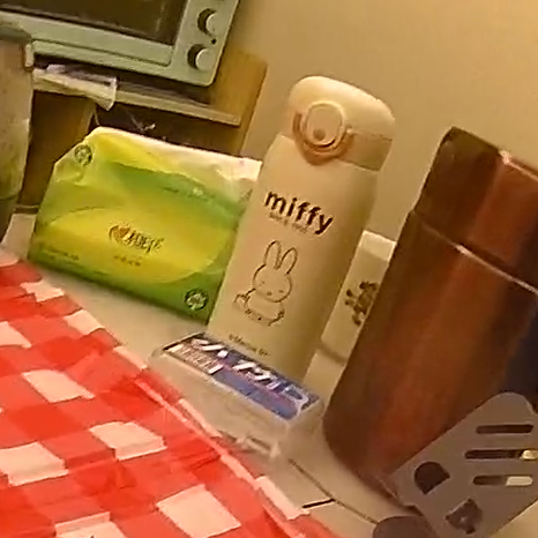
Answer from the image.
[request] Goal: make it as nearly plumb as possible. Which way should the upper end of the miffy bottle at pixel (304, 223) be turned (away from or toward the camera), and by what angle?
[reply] Turn it away from the camera by 1 degree
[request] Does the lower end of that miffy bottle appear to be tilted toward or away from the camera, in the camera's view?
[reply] Away from the camera
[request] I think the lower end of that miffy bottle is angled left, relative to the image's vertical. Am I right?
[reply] Yes
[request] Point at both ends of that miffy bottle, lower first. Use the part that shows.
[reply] (255, 362) and (350, 85)
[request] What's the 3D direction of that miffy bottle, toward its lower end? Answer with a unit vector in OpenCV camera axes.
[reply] [-0.32, 0.90, 0.28]
